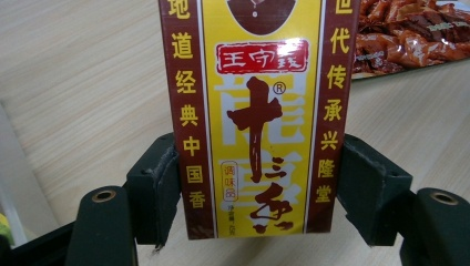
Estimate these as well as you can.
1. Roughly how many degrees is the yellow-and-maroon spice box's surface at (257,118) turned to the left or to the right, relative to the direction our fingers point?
1 degree to the right
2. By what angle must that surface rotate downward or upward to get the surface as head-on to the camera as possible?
turn it 16 degrees upward
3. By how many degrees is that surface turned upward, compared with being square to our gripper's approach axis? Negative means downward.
-2
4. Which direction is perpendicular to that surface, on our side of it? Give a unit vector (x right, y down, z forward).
x=0.02, y=0.33, z=-0.95
